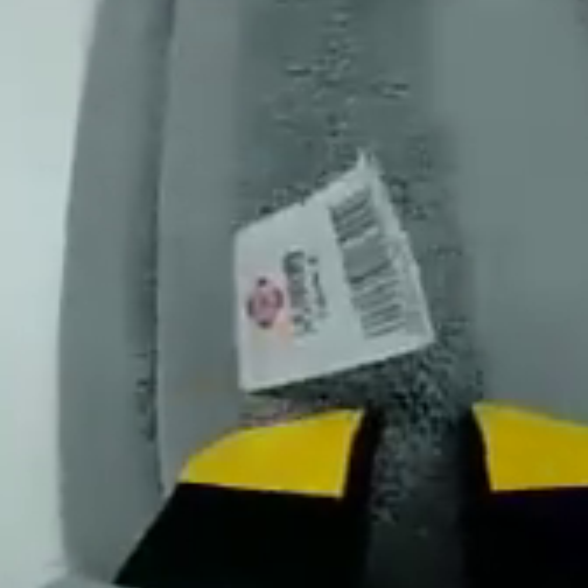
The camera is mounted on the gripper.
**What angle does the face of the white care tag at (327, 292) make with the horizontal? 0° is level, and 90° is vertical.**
22°

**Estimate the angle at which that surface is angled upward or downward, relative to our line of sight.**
19° upward

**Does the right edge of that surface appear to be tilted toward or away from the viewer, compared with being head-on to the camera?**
toward the viewer

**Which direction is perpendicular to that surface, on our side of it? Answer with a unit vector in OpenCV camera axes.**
x=-0.41, y=-0.30, z=-0.86

